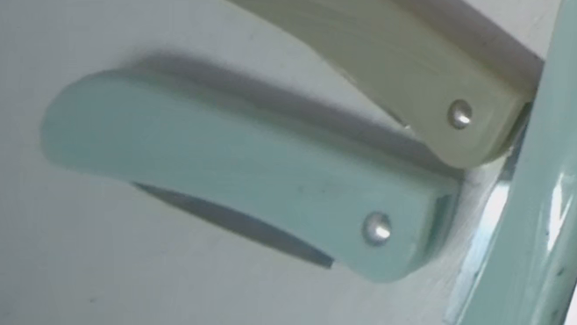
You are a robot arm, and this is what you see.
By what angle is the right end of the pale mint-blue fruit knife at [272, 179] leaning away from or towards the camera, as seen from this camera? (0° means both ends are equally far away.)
39° towards the camera.

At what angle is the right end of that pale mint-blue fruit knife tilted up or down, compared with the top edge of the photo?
22° down.

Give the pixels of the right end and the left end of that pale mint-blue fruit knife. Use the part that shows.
[438, 245] and [58, 95]

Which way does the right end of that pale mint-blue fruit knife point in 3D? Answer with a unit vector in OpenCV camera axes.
x=0.70, y=0.39, z=-0.60

